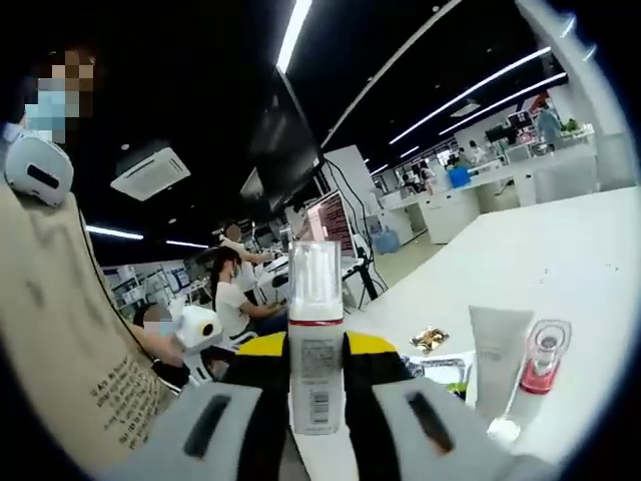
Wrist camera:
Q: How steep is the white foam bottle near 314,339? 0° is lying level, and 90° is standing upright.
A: 65 degrees
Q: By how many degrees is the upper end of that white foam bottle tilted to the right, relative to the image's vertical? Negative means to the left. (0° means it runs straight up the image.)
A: -2
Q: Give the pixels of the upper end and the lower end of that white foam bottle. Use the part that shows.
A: 312,241 and 317,434
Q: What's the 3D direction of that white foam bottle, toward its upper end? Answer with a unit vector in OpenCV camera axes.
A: (-0.02, -1.00, 0.10)
